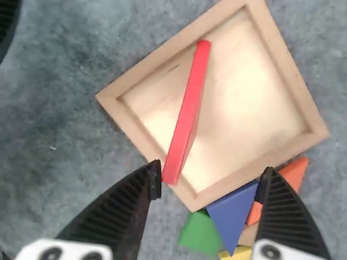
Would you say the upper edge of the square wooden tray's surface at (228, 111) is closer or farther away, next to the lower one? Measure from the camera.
Closer.
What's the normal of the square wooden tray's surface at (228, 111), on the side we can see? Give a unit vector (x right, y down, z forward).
x=0.01, y=0.33, z=-0.95
